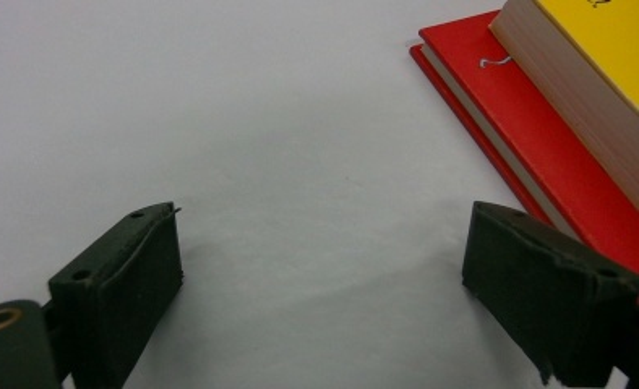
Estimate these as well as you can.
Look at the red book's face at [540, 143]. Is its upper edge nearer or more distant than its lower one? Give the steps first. Normal (right, down, forward): (0.06, -0.45, -0.89)
Result: more distant
